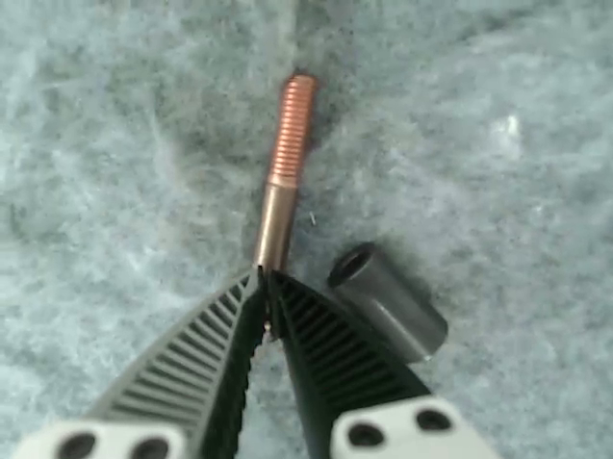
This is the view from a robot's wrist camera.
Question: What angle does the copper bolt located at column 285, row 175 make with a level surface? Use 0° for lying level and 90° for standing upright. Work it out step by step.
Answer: Ends: lower column 268, row 271; upper column 302, row 74
Axis, upper to lower (right, down, forward): x=-0.18, y=0.96, z=0.19
Up: x=0.01, y=0.27, z=-0.96
Result: 4°

